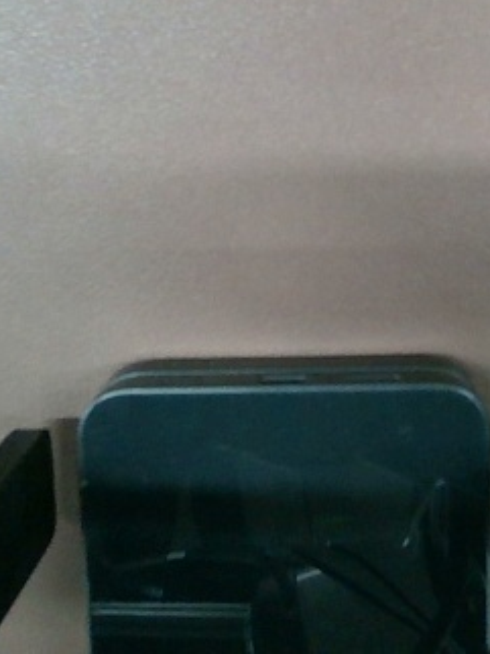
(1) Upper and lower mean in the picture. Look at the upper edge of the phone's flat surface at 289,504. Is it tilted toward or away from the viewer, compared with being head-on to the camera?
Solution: toward the viewer
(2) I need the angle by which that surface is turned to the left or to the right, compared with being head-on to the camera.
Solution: 3° to the left
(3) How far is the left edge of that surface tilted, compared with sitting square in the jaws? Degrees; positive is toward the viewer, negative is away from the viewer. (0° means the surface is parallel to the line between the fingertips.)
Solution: 0
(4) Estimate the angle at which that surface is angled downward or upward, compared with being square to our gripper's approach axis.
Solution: 3° upward
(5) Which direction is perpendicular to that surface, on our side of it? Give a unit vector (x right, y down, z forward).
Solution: x=-0.10, y=0.25, z=-0.96
